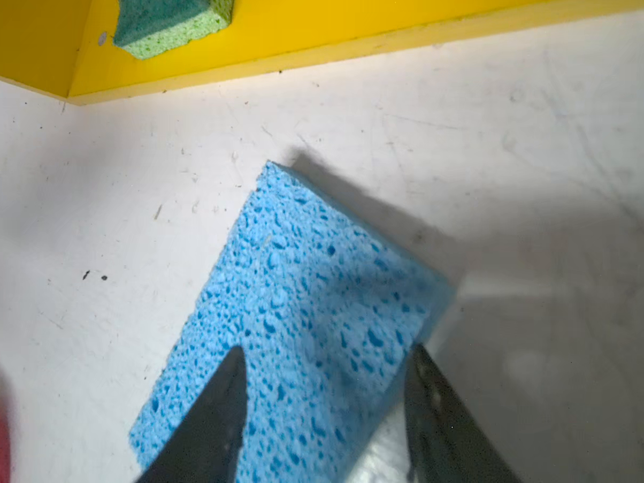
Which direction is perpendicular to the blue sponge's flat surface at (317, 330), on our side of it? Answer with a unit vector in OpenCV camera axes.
x=-0.52, y=-0.01, z=-0.85
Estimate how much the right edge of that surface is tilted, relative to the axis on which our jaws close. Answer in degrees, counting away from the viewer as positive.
-31
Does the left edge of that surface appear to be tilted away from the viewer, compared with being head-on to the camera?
yes
